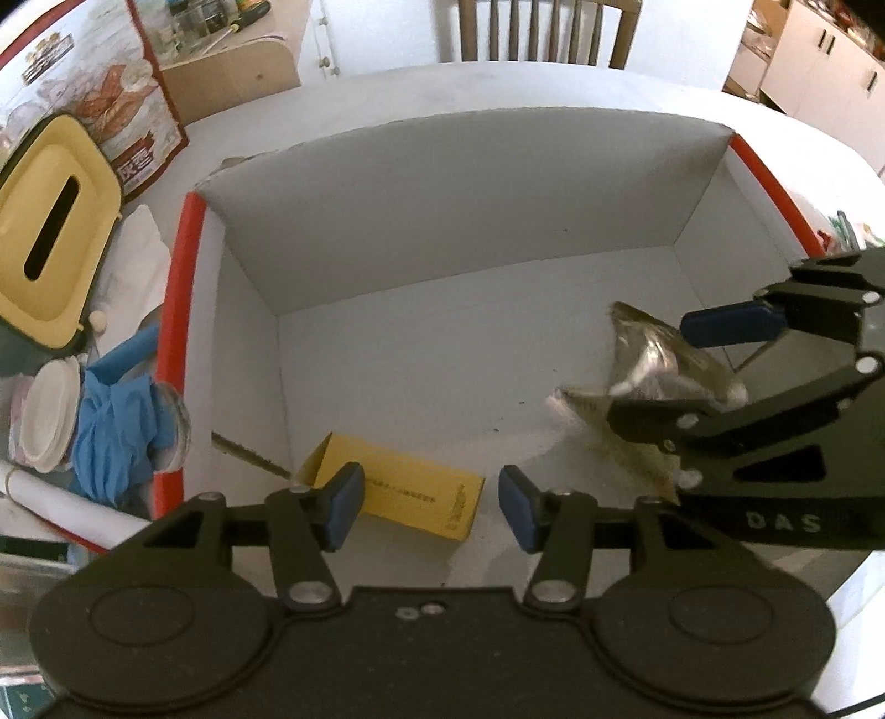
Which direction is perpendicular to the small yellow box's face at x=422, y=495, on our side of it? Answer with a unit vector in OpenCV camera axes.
[-0.02, -0.38, -0.92]
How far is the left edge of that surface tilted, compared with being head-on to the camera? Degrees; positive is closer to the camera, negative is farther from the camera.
-4
